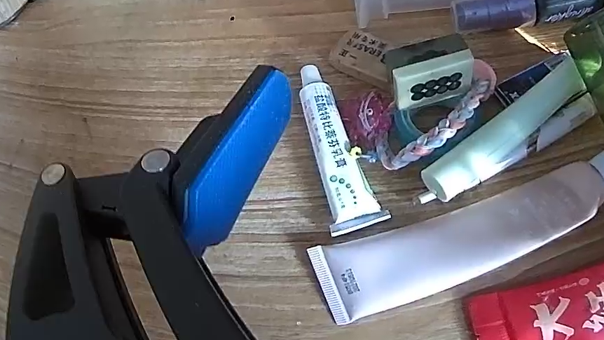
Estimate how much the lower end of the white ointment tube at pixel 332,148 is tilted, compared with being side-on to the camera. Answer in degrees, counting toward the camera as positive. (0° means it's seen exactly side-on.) 27
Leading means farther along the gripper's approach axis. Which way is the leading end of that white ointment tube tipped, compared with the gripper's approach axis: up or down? up
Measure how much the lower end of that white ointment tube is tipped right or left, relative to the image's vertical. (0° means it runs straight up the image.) 18 degrees right
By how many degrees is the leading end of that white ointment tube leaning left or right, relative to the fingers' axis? 27 degrees left
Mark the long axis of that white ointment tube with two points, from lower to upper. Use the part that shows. 361,230 and 308,65
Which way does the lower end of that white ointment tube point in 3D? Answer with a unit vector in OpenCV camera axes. (0.21, 0.89, -0.41)
